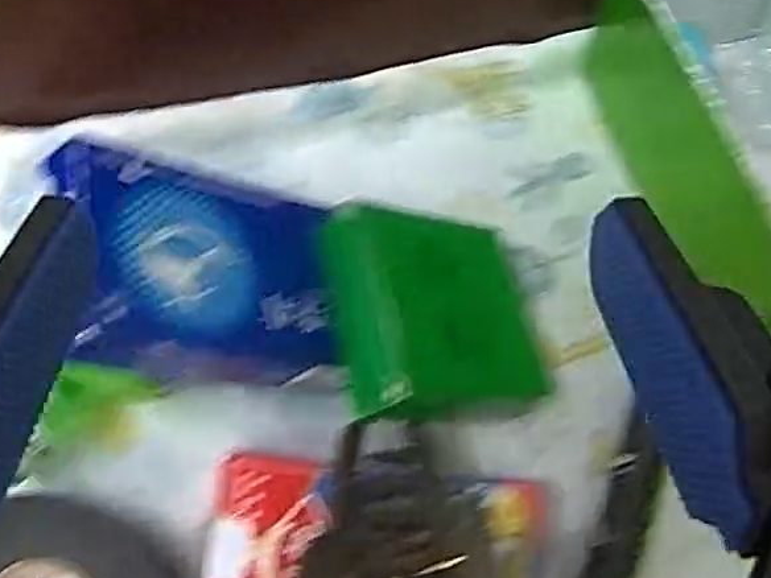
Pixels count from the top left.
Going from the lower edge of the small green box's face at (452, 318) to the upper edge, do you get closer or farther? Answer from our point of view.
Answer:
Farther.
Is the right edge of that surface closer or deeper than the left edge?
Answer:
Deeper.
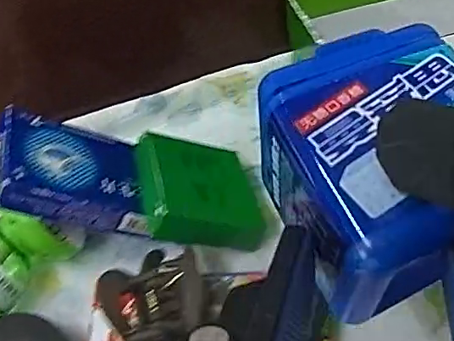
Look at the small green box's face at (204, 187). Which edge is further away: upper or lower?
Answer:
Upper.
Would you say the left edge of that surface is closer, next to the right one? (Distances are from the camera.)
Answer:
Yes.
